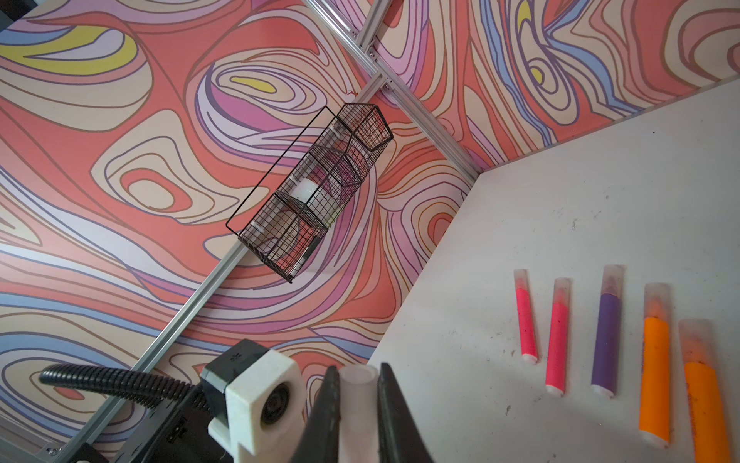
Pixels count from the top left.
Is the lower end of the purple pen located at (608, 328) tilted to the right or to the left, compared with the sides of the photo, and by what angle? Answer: 5° left
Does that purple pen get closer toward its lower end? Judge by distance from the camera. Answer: yes
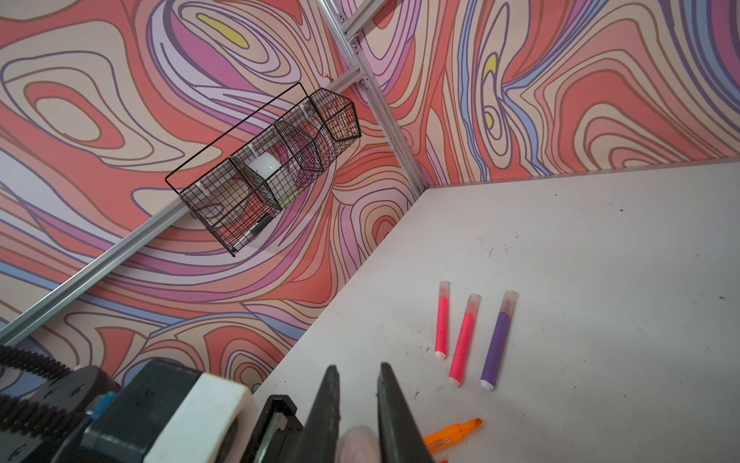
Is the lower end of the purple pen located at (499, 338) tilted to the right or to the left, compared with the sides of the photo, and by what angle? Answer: 14° left
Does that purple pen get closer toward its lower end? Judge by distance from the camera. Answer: yes
